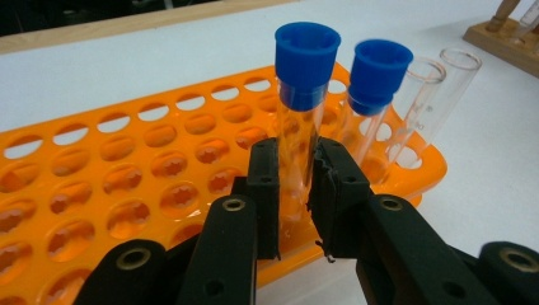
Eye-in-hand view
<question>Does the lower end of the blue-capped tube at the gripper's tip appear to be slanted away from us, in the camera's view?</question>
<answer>Yes.</answer>
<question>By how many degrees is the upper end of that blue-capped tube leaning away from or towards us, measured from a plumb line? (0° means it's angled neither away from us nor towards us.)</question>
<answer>Away by 6 deg.</answer>
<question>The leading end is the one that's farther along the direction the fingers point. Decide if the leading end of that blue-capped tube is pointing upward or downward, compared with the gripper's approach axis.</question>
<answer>Down.</answer>
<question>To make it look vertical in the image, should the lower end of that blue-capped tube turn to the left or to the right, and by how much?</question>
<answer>Turn it right by 4 deg.</answer>
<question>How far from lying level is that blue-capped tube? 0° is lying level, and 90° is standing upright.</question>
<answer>83 deg.</answer>
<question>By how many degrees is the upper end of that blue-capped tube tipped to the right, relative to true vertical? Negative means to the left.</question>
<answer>-3</answer>
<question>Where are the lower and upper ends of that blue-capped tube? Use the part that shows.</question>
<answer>(292, 221) and (305, 22)</answer>
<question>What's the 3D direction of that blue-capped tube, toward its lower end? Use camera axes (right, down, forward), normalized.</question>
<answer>x=0.02, y=0.73, z=0.68</answer>
